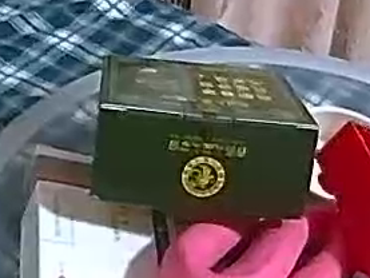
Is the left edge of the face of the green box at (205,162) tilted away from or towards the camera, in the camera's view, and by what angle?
5° towards the camera.

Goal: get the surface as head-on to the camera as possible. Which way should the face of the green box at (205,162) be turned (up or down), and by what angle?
Turn it 22° up.

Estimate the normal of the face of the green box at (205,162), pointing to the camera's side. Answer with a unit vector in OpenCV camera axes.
(0.06, 0.35, -0.94)

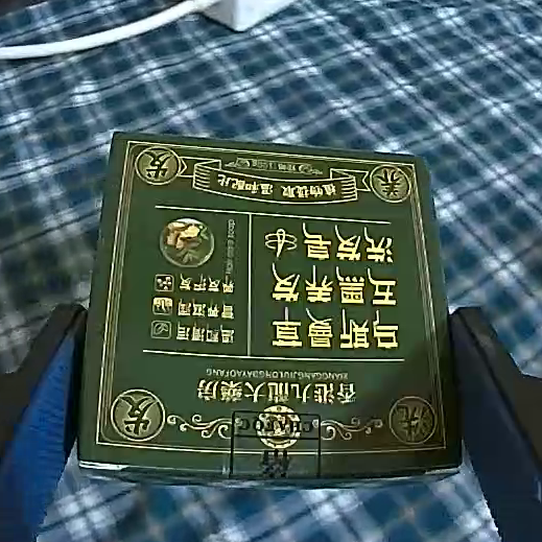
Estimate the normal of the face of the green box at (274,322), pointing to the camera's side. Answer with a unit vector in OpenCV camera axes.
(0.16, -0.37, -0.92)

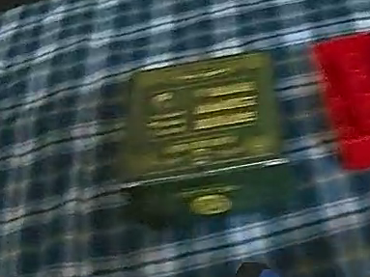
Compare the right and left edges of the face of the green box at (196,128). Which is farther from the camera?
The left edge.

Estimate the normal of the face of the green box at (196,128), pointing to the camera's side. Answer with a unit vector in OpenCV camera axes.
(-0.26, -0.65, -0.72)

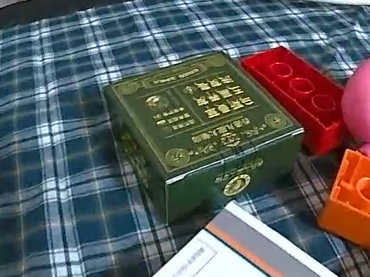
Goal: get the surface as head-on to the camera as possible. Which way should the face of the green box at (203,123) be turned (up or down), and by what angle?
Turn it 46° down.

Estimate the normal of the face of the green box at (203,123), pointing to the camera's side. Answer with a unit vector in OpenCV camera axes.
(0.02, -0.69, -0.72)

